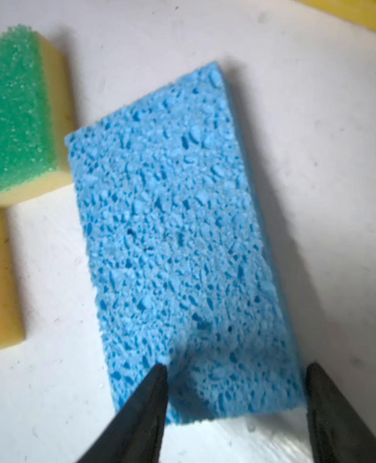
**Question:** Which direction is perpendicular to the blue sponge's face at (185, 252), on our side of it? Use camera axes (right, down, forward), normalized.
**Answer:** x=-0.44, y=-0.02, z=-0.90

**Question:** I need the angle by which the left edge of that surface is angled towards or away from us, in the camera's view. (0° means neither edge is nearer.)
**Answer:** away by 26 deg

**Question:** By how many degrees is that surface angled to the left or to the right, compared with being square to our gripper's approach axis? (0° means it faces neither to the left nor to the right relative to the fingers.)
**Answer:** left by 18 deg

